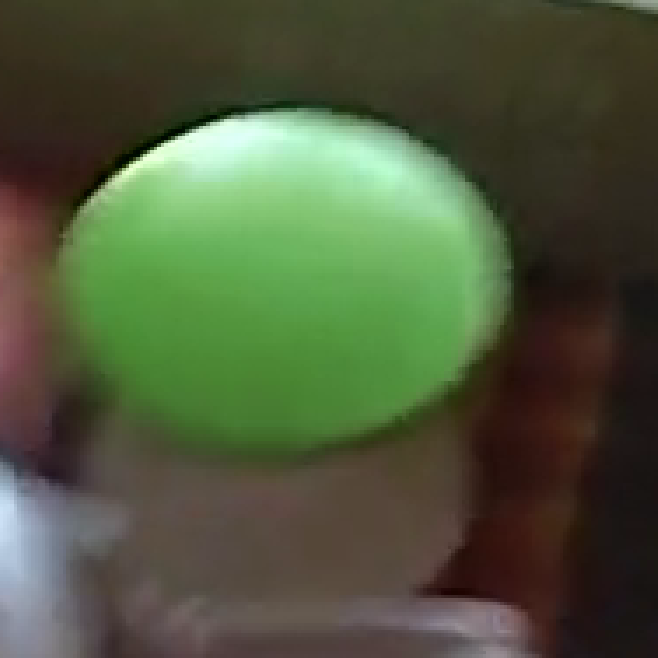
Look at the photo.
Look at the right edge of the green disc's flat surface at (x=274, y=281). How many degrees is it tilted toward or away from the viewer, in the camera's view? 0 deg
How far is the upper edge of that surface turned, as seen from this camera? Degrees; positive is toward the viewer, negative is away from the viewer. -38
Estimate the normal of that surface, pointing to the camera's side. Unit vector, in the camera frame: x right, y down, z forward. (0.03, -0.60, -0.80)
